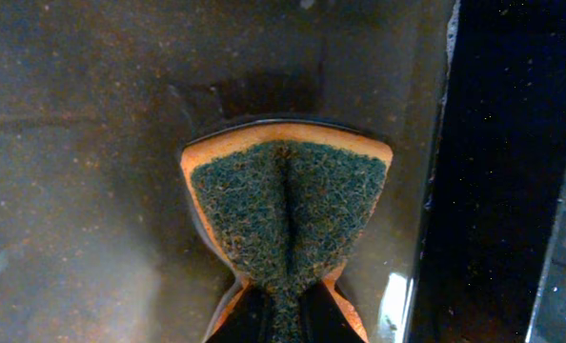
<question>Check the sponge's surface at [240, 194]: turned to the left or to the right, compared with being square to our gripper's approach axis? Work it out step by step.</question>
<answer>Normal (right, down, forward): x=0.11, y=-0.08, z=-0.99
Fingers: x=0.01, y=-0.44, z=0.90
Result: Right</answer>
